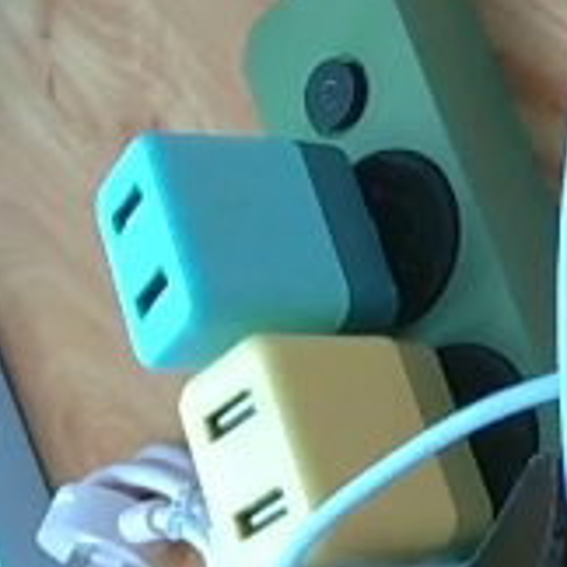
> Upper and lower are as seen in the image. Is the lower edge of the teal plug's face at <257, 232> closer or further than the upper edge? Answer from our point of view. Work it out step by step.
Normal (right, down, forward): x=0.37, y=-0.52, z=-0.77
Result: closer
